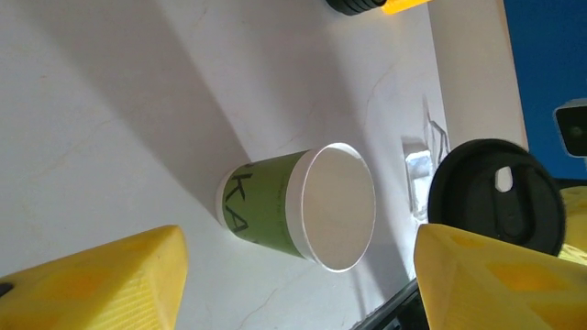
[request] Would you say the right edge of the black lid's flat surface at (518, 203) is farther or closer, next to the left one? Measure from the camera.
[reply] Farther
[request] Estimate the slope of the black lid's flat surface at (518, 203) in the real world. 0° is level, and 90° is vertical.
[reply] 34 deg
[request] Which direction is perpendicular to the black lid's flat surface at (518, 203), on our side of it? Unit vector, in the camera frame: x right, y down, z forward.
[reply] x=0.23, y=0.01, z=-0.97
